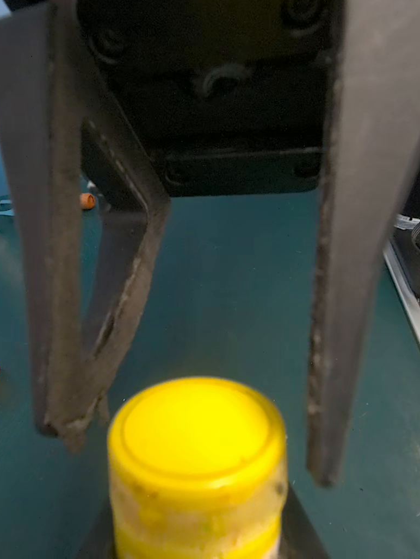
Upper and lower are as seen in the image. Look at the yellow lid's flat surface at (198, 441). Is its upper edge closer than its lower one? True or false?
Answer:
False.
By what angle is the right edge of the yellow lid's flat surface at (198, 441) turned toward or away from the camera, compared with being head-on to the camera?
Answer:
6° toward.
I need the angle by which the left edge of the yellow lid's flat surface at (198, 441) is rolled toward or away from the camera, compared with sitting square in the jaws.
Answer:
5° away.
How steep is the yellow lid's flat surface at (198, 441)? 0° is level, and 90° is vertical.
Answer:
17°.
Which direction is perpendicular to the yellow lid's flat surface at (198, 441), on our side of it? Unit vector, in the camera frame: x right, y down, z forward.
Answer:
[-0.07, -0.87, -0.48]
